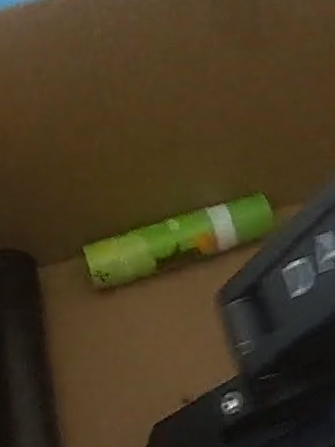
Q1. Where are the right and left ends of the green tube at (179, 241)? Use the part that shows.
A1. (274, 210) and (86, 272)

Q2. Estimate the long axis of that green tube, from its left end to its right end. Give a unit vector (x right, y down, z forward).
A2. [0.94, -0.31, 0.12]

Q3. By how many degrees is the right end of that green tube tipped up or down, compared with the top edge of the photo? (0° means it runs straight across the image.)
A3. 18 degrees up.

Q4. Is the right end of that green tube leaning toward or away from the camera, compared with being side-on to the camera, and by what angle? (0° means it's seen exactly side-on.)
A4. 8 degrees away from the camera.

